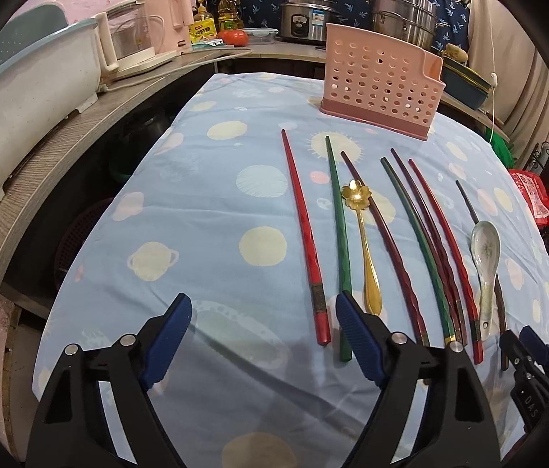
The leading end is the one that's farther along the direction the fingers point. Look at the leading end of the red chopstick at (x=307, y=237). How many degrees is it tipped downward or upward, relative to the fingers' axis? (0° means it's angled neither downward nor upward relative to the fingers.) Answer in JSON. {"direction": "up", "degrees": 40}
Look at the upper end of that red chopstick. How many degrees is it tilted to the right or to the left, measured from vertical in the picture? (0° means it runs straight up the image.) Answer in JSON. {"direction": "left", "degrees": 11}
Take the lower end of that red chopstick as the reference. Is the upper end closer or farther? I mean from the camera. Farther.
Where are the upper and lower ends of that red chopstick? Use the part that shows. (x=282, y=129) and (x=324, y=346)
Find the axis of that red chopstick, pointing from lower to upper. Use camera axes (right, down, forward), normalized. [-0.08, -0.82, 0.57]
